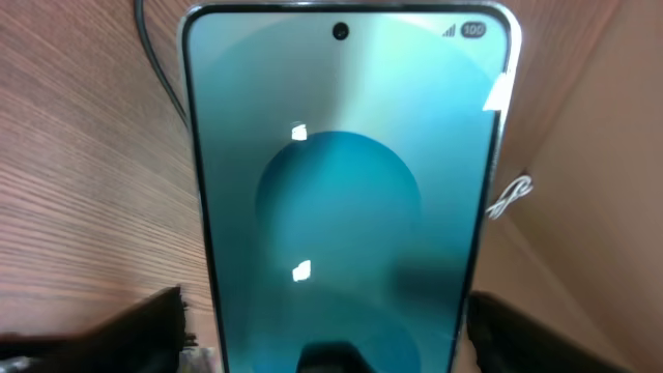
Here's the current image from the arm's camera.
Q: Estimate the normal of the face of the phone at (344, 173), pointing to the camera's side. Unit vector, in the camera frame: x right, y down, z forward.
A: [0.01, 0.37, -0.93]
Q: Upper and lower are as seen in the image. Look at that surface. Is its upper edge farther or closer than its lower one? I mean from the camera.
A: Closer.
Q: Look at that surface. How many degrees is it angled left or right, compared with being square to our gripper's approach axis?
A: 1° right.
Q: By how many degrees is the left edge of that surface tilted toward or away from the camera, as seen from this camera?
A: 3° toward.
